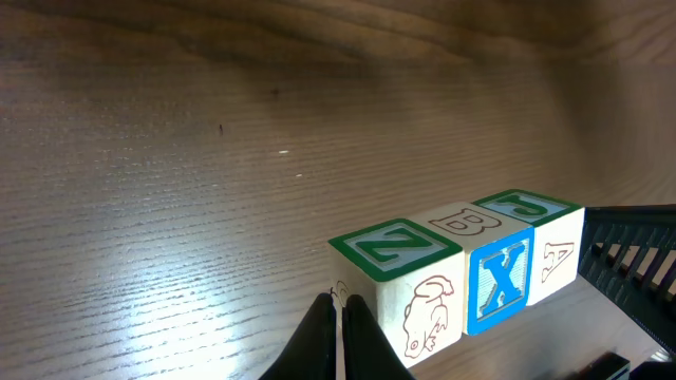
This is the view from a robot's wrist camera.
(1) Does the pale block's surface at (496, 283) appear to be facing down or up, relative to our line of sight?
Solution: Down.
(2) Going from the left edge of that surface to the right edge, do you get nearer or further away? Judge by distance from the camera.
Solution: Further away.
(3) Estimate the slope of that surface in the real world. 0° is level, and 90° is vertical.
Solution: 0°.
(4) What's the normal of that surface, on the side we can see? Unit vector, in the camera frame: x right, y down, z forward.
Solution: (0.45, 0.17, -0.88)
